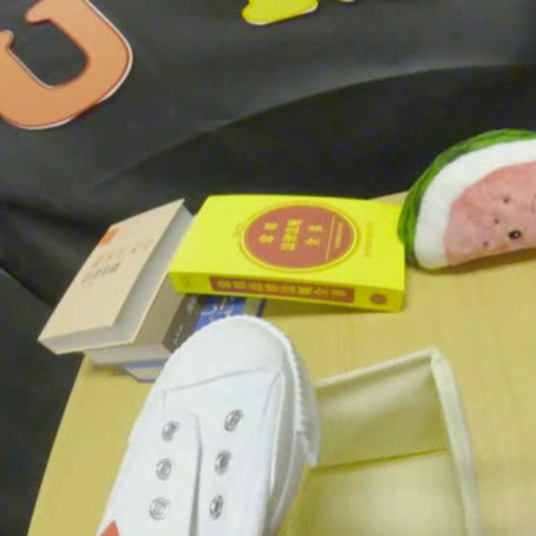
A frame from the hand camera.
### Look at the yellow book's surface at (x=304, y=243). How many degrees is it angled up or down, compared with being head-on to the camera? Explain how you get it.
Normal (right, down, forward): [-0.13, -0.70, -0.70]
Result: Up by 48 degrees

